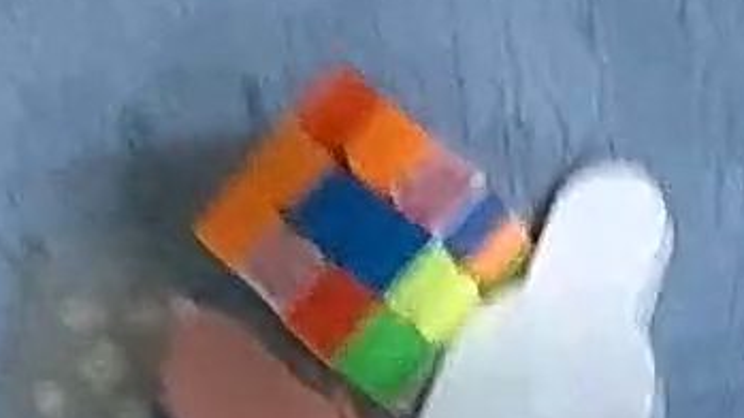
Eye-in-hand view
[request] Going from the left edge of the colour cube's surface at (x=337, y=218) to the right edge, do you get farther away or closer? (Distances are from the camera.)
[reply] closer
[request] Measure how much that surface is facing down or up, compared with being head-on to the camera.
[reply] up by 25 degrees
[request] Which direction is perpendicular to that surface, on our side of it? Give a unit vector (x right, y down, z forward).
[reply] (-0.36, -0.40, -0.84)
